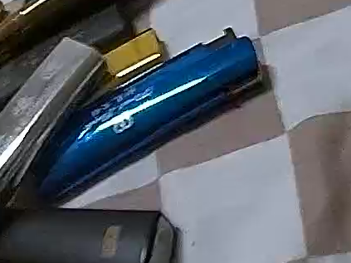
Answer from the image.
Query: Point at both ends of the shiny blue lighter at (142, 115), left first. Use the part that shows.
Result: (30, 186) and (259, 51)
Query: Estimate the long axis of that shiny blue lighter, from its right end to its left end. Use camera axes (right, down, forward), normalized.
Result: x=-0.87, y=0.48, z=0.12
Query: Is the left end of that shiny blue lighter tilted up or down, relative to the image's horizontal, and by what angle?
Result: Down by 30°
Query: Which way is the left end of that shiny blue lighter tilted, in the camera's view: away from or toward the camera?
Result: Away from the camera
